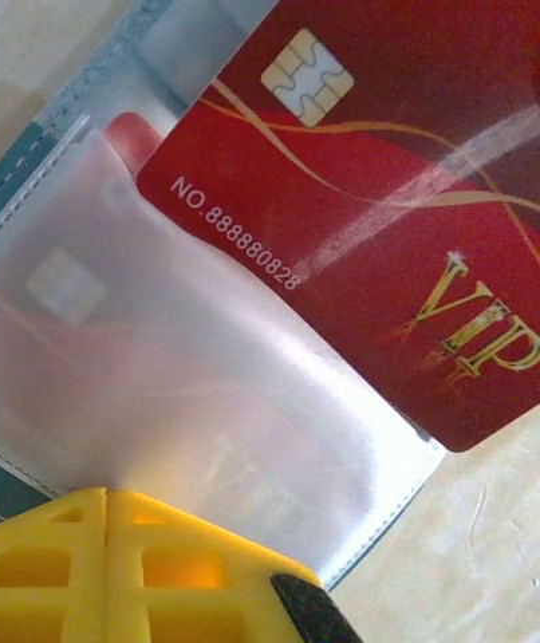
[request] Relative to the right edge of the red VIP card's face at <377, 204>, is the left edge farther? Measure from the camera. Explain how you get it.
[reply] Normal (right, down, forward): [0.25, 0.37, -0.89]
Result: Nope
